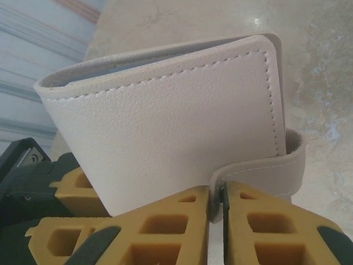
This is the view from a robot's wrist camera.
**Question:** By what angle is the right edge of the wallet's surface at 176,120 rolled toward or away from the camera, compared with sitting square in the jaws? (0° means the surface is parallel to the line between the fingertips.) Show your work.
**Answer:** Normal (right, down, forward): x=-0.06, y=0.62, z=-0.78
Line between the fingertips: x=0.99, y=0.01, z=-0.16
Result: away from the camera by 4°

